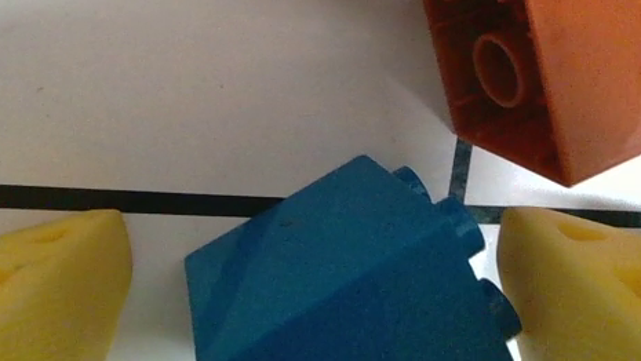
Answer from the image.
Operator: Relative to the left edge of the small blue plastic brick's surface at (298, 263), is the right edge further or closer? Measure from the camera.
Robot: closer
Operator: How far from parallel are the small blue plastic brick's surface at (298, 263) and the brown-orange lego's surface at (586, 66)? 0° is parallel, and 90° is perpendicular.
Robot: 79 deg
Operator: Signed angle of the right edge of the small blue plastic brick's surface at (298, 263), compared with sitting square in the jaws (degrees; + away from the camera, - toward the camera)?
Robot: -20
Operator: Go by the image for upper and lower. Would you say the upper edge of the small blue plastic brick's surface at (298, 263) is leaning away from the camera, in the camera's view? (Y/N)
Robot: Y
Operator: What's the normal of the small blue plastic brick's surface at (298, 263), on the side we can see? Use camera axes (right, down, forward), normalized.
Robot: (-0.34, -0.76, -0.56)
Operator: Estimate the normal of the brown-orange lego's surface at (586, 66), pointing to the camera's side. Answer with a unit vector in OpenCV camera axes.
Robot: (0.28, 0.31, -0.91)
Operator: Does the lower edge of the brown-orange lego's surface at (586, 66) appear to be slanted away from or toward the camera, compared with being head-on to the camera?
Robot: away
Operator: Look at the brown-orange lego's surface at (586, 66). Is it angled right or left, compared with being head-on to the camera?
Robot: right
